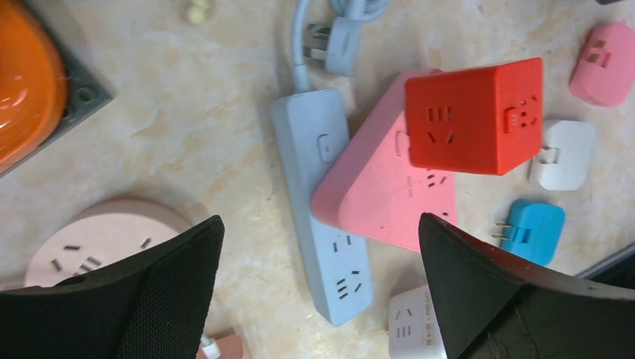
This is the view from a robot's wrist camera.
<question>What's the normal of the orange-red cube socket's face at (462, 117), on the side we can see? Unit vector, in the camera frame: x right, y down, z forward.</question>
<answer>(-0.79, 0.27, -0.54)</answer>
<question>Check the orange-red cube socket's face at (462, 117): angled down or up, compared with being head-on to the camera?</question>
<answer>Down</answer>
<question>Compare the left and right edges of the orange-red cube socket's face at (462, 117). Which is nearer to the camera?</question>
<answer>The right edge</answer>
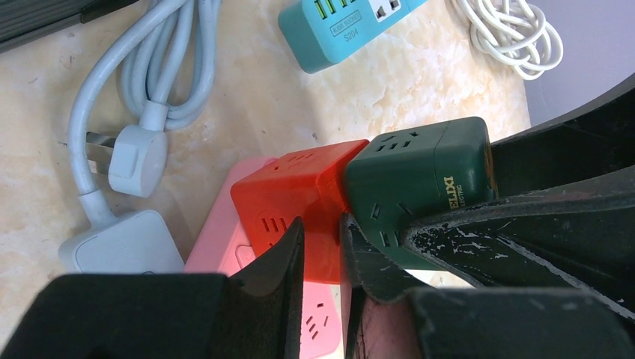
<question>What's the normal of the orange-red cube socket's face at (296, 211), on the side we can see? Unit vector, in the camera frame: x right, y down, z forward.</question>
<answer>(-0.50, 0.30, -0.81)</answer>
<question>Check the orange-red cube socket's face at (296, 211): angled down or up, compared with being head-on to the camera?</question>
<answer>Down</answer>
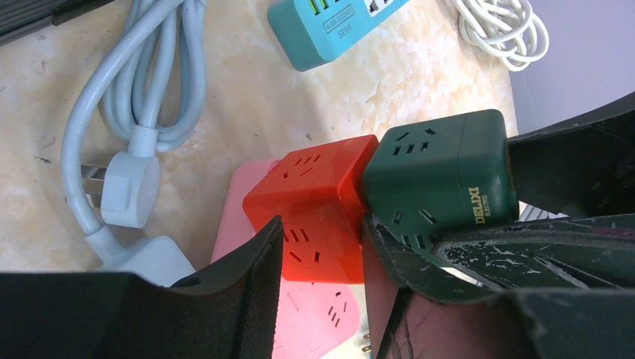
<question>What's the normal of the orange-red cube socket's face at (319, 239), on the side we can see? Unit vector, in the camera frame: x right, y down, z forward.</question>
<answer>(-0.43, 0.39, -0.81)</answer>
